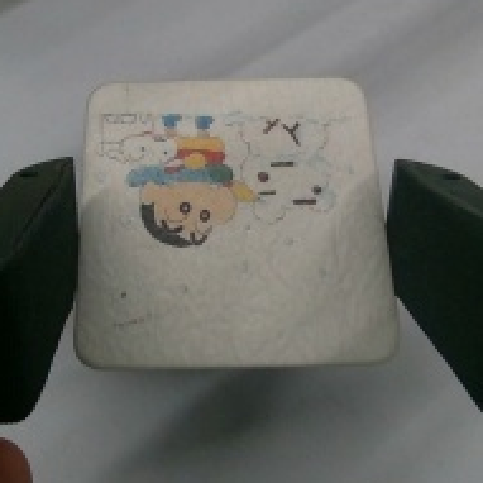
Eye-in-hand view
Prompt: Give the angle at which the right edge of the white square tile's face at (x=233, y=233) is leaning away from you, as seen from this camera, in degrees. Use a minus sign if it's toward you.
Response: 3

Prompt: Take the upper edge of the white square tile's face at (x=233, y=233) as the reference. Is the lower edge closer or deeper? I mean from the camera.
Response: closer

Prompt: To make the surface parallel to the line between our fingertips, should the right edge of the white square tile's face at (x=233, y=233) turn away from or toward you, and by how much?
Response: turn it 1 degree away from me

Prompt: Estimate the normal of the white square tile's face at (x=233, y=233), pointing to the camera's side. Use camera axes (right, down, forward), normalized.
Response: x=0.06, y=-0.19, z=-0.98

